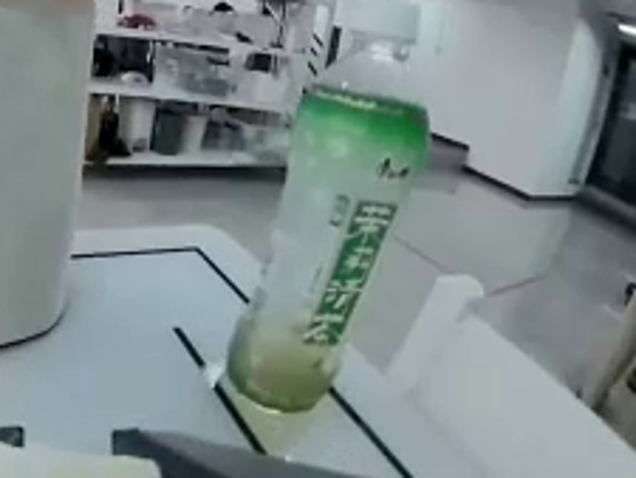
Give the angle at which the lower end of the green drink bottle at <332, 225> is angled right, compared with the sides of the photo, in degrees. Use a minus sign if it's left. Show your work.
Ends: lower <258, 404>; upper <383, 30>
Result: -18
